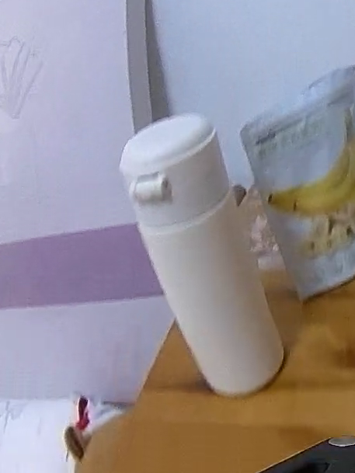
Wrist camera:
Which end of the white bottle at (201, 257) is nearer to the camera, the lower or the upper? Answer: Upper
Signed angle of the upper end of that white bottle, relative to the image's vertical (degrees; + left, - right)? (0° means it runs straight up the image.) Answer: 18
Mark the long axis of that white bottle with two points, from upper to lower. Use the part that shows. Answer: (164, 118) and (253, 391)
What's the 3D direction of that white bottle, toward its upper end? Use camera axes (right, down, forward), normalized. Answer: (-0.31, -0.84, -0.45)
